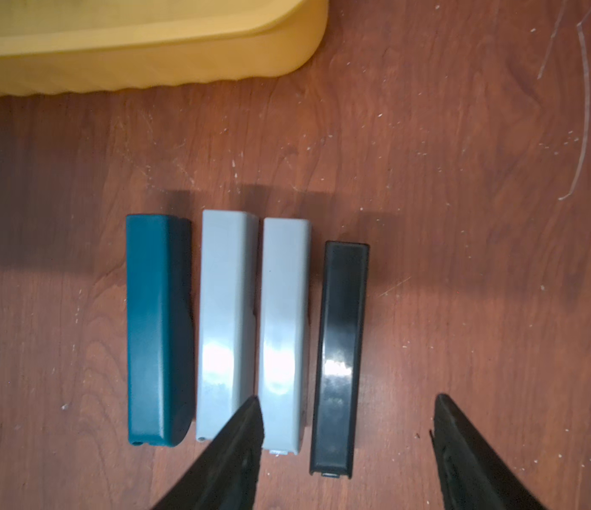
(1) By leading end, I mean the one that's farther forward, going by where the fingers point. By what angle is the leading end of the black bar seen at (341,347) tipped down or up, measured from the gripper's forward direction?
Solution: 66 deg up
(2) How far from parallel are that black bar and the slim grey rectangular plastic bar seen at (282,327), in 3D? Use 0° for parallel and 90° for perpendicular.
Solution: 2 deg
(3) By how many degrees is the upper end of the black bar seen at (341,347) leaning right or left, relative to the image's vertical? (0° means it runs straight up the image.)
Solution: 4 deg right
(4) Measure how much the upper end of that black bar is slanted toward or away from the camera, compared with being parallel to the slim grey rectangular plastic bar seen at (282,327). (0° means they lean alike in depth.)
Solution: 1 deg toward
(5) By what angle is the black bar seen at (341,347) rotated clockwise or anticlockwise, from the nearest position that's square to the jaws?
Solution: 4 deg clockwise
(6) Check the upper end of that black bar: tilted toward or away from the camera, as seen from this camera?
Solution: toward
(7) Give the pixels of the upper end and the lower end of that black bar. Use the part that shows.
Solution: (347,242) and (333,477)
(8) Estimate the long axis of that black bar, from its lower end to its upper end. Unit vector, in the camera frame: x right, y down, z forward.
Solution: x=0.05, y=-1.00, z=-0.07
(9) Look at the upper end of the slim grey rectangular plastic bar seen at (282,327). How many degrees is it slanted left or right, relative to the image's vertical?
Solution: 2 deg right
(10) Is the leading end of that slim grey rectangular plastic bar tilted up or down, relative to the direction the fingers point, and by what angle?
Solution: 66 deg up
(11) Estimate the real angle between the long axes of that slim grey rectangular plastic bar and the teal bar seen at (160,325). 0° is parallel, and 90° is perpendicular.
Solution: 4 deg
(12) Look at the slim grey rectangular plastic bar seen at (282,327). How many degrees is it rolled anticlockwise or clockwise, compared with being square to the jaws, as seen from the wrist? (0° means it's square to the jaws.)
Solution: 2 deg clockwise
